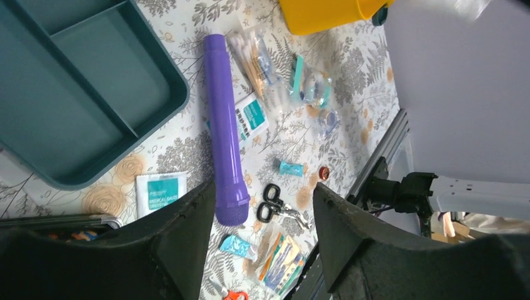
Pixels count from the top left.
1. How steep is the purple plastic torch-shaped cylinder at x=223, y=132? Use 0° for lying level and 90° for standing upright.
5°
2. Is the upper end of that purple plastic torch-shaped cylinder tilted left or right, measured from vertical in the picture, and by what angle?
6° left
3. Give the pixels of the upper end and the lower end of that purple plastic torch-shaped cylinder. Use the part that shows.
x=213, y=34 and x=233, y=225
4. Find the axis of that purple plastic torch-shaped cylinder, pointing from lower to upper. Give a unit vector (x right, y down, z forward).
x=-0.10, y=-0.99, z=-0.07
